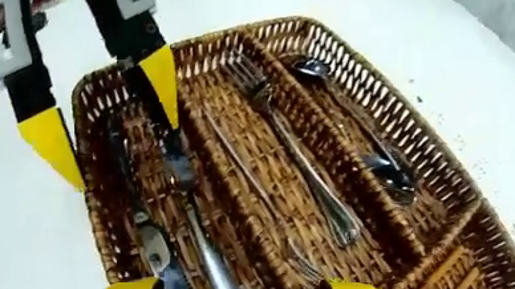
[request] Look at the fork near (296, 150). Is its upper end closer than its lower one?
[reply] no
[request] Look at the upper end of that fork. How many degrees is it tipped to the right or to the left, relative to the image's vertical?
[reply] left by 33°
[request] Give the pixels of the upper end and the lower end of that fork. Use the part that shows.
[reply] (234, 59) and (352, 243)
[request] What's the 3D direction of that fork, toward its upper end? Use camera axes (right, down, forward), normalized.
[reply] x=-0.46, y=-0.78, z=0.43
